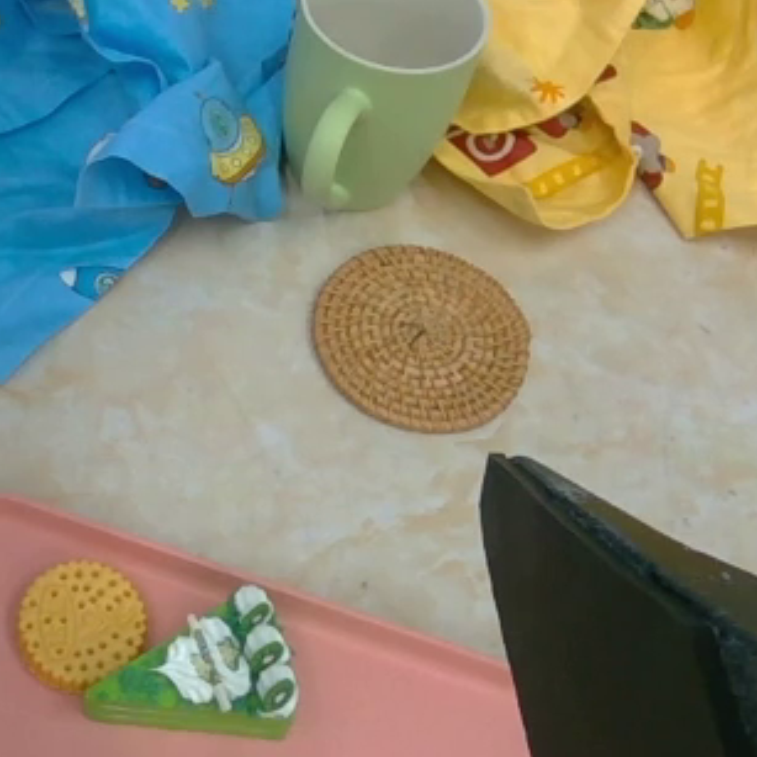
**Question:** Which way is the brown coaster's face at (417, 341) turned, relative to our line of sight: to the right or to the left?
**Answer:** to the right

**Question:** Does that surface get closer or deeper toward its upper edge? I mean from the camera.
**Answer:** deeper

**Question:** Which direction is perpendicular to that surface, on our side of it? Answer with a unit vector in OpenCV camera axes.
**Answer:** (0.24, -0.51, -0.83)

